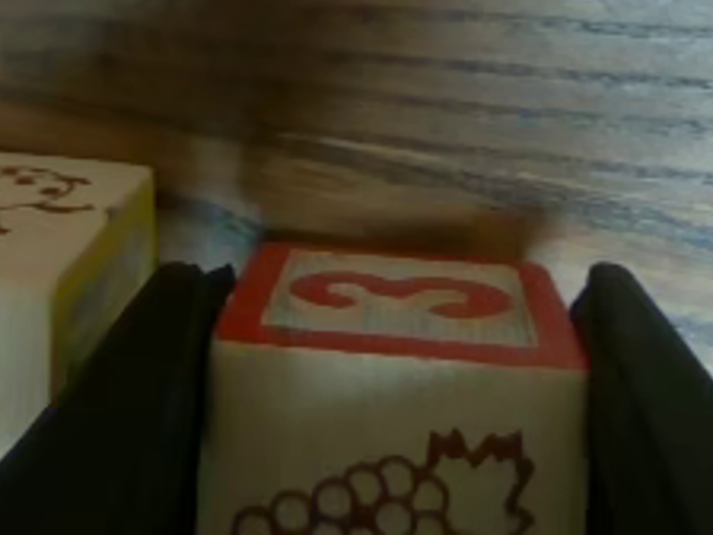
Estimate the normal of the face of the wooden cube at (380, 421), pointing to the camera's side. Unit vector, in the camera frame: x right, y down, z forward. [-0.04, 0.30, -0.95]
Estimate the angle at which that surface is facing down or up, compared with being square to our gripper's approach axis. Up by 25°.
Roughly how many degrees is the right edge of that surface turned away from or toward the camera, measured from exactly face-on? Toward the camera by 1°.
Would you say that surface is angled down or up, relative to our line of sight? Down.
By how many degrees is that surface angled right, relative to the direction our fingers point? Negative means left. -2
